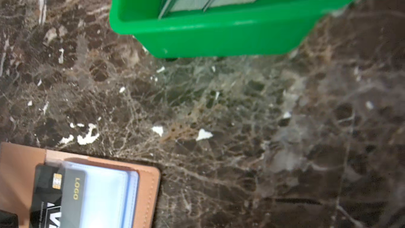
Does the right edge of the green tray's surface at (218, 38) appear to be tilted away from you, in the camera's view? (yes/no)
no
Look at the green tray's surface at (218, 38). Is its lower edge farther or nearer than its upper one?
farther
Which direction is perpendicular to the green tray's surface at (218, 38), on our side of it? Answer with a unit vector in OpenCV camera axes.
[-0.16, 0.98, -0.11]
